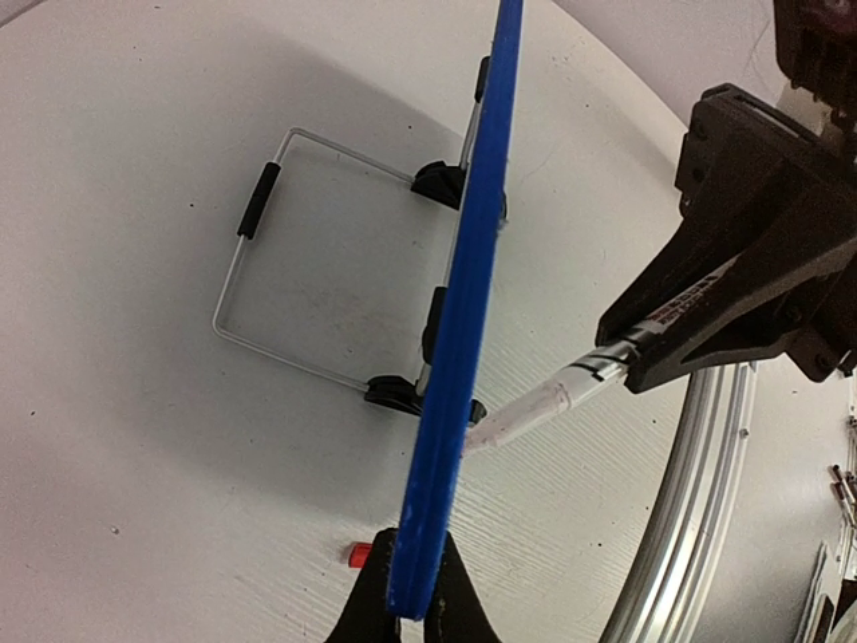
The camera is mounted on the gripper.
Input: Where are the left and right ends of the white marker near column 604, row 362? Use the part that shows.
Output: column 463, row 454 and column 737, row 258
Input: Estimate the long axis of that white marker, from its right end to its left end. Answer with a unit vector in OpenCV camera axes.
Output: (-0.86, 0.51, -0.09)
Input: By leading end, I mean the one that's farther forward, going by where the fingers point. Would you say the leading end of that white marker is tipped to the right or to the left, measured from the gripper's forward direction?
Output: to the right
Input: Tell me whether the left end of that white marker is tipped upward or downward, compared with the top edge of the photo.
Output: downward
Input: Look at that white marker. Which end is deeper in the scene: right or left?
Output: the right end
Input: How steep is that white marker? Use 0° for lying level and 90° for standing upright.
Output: 24 deg
